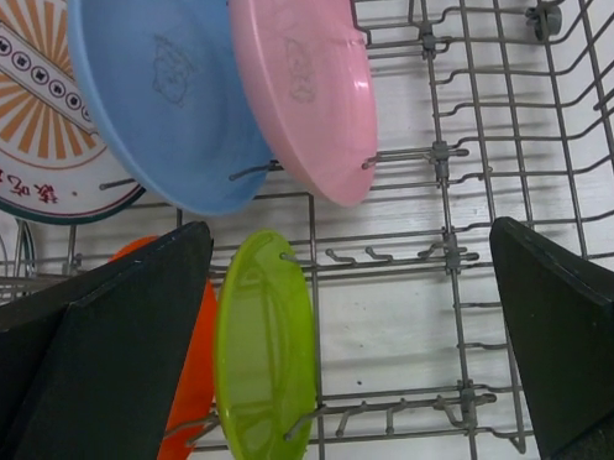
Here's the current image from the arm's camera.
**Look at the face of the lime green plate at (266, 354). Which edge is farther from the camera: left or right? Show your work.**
Normal (right, down, forward): (0.95, -0.16, -0.28)
Result: right

